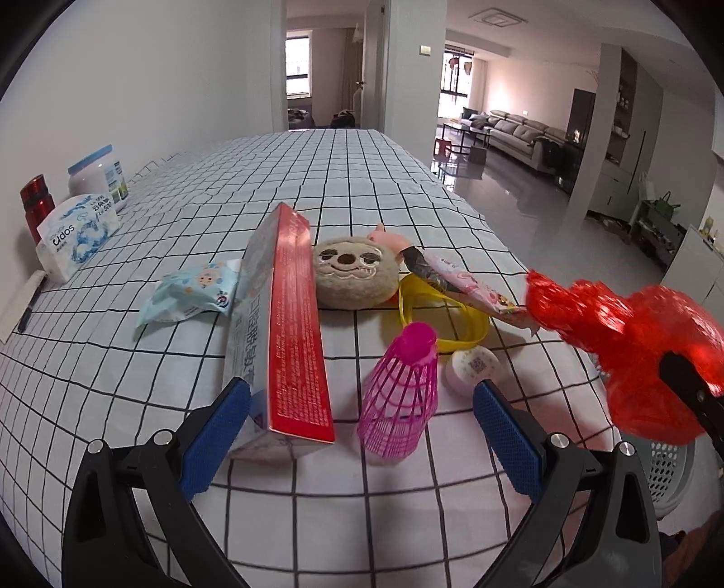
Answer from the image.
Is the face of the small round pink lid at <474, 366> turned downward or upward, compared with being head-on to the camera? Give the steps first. Normal (right, down, forward): (0.03, -0.72, -0.69)
Result: Up.
